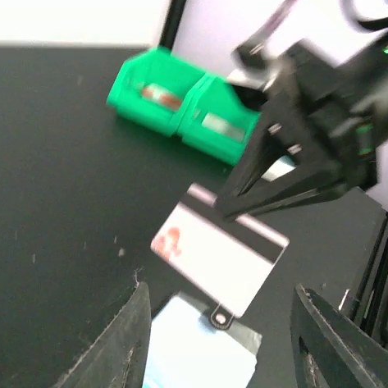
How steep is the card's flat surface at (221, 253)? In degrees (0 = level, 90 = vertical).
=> 51°
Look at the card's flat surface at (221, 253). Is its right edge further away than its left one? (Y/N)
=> N
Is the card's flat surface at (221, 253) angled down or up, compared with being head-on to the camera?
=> up
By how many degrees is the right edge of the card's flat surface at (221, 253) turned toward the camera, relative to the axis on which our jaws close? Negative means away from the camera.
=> 22
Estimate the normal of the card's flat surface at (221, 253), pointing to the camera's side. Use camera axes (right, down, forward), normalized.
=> x=-0.45, y=-0.40, z=-0.80
